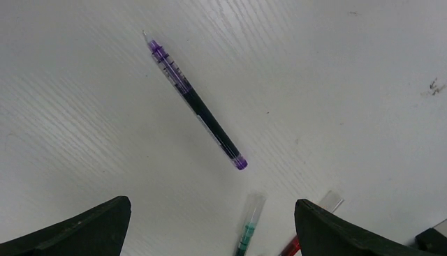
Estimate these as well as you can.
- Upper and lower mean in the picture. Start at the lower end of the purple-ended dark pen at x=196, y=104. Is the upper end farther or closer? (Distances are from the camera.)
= Closer
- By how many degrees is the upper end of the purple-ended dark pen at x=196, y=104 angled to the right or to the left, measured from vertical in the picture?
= 36 degrees to the left
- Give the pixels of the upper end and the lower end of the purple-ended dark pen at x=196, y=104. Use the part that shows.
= x=142, y=31 and x=243, y=168
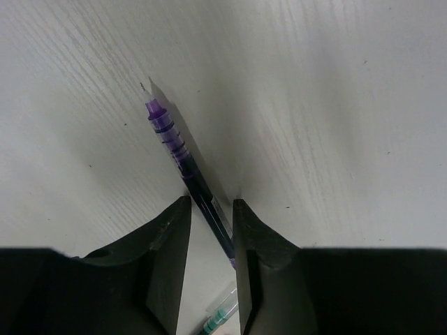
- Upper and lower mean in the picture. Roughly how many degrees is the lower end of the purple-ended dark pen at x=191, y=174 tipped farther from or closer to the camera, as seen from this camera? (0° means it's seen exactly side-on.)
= 33 degrees farther from the camera
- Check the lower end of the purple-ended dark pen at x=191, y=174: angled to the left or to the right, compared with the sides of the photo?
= To the right
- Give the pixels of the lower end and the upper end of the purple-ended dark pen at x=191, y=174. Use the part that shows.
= x=240, y=262 and x=140, y=83
